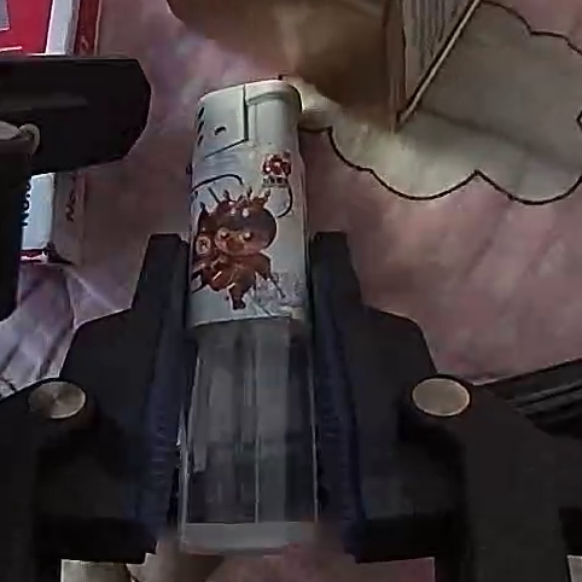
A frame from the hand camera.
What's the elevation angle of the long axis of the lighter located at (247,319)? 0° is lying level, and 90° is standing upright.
11°
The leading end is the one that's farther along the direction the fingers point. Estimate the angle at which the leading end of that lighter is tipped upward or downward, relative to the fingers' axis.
35° up
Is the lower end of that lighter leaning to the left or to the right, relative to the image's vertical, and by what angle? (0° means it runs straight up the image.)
1° right
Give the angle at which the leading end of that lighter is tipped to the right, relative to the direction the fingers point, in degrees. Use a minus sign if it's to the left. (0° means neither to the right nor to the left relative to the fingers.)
-1
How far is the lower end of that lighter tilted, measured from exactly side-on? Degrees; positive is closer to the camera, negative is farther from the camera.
23
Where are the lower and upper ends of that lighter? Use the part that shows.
(251,554) and (244,81)
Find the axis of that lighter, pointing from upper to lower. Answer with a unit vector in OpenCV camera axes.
(0.04, 0.92, -0.39)
